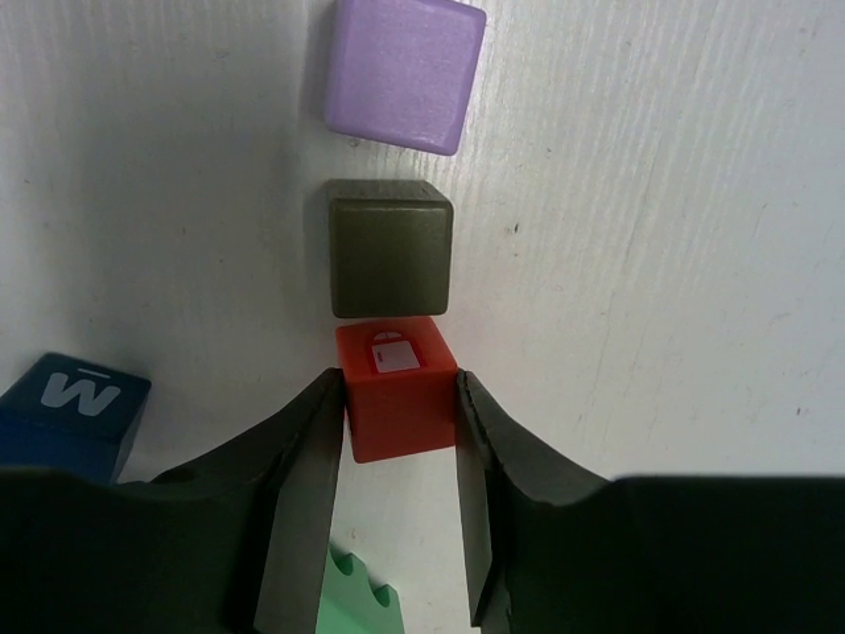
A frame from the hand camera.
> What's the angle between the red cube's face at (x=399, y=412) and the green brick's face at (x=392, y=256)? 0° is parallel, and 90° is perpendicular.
5°
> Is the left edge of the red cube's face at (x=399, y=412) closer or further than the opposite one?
Closer
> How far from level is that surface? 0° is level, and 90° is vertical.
5°
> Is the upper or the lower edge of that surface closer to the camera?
The upper edge
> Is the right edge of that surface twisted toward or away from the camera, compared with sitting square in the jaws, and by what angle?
Away from the camera by 16°
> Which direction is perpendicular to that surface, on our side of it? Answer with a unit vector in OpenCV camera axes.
x=0.27, y=0.44, z=-0.86
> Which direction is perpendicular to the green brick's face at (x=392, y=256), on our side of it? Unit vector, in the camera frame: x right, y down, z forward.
x=0.20, y=0.40, z=-0.89
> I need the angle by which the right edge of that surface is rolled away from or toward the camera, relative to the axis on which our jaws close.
Away from the camera by 12°
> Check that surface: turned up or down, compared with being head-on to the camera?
Down
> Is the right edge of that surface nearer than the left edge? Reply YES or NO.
NO
